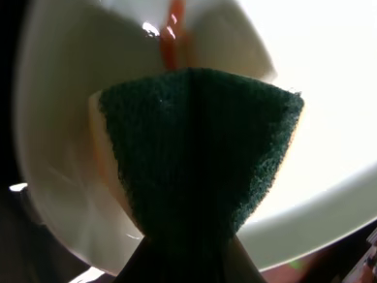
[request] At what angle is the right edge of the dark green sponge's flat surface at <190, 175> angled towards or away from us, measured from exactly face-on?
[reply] Away from us by 2°.
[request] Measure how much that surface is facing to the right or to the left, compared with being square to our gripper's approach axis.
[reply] To the right by 2°.
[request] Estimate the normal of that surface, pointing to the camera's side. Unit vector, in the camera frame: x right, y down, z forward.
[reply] (0.03, 0.02, -1.00)
